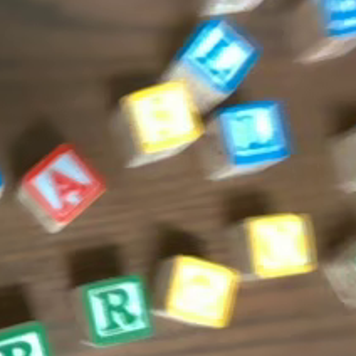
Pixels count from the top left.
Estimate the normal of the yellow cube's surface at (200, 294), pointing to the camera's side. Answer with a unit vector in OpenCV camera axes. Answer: [0.34, -0.22, -0.91]
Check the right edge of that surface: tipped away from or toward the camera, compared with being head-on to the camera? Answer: away from the camera
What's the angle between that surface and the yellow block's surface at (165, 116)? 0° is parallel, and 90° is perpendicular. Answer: 2°
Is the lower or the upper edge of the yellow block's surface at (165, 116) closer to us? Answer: the lower edge
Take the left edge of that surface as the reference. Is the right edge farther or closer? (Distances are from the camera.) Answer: farther
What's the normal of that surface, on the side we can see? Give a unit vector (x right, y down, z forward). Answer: [0.34, -0.18, -0.92]
